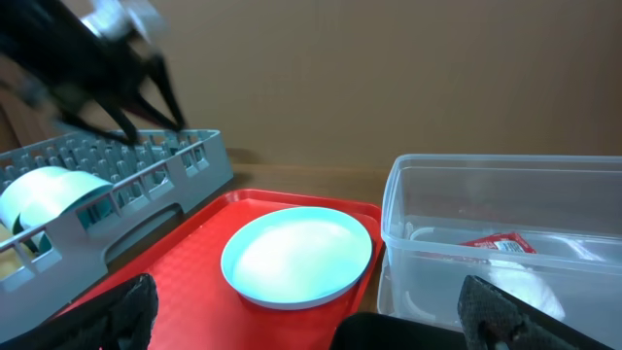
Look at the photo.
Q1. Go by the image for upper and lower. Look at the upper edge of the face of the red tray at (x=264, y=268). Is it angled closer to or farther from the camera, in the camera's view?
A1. Farther from the camera

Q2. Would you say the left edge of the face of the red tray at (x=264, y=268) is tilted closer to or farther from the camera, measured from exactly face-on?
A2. Farther from the camera

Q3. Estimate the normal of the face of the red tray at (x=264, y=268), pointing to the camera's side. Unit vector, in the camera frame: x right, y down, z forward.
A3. [-0.13, -0.90, -0.42]

